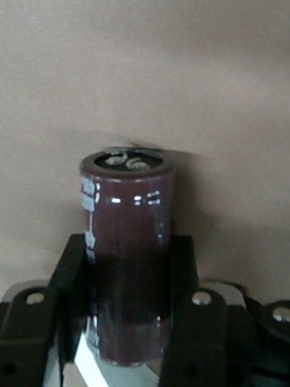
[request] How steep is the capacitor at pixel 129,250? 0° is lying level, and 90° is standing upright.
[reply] 6°
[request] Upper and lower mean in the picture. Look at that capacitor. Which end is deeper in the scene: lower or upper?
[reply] the lower end
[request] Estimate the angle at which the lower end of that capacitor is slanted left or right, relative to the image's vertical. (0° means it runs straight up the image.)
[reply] left by 1°
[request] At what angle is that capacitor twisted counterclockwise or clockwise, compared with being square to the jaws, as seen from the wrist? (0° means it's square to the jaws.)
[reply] clockwise by 2°
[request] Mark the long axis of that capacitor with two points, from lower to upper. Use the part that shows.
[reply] 127,367 and 130,147
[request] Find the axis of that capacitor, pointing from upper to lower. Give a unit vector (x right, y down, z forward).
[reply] [-0.01, 0.94, 0.35]
